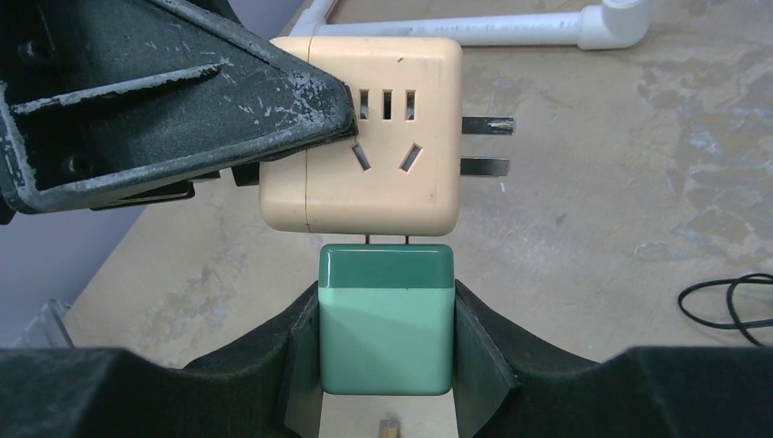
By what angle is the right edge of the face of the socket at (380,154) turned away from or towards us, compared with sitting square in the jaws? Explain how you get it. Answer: Normal (right, down, forward): x=-0.03, y=-0.03, z=-1.00
Line between the fingertips: x=1.00, y=0.00, z=-0.01
Result: 1° towards.
